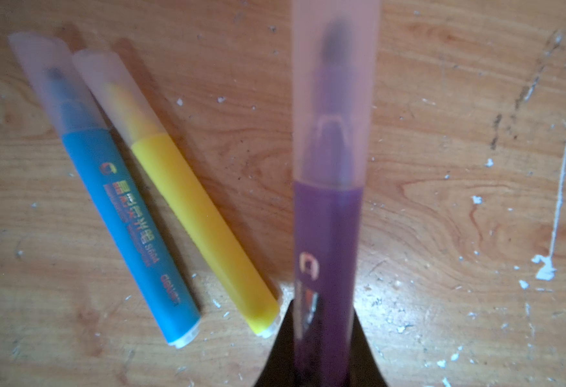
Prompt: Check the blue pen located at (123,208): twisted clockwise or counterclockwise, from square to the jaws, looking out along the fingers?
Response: Counterclockwise.

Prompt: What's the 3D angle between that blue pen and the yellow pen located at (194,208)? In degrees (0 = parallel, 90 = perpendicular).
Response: 10°.

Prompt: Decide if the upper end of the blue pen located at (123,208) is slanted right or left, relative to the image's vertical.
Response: Left.

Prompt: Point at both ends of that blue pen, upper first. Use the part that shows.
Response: (37,33) and (189,342)

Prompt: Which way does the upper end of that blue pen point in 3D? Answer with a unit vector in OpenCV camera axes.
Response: x=-0.38, y=-0.92, z=-0.12

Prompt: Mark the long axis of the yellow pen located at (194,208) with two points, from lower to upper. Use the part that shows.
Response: (274,331) and (88,48)

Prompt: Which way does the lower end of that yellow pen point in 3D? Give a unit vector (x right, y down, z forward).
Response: x=0.53, y=0.84, z=0.09

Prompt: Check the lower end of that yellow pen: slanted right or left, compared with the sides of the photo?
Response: Right.

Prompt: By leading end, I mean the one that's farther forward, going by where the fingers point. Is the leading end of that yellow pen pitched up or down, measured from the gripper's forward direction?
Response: Up.

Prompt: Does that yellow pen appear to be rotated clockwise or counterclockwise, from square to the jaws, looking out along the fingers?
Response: Counterclockwise.

